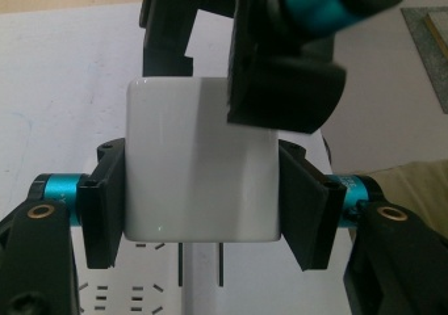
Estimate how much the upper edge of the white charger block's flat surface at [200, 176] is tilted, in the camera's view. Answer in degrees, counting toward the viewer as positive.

4

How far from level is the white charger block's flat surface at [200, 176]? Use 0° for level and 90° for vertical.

29 deg.

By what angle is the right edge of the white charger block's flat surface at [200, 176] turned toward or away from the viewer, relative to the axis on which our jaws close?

1 deg toward.

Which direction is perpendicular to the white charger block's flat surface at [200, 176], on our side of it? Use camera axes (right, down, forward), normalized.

[0.16, 0.00, -0.99]

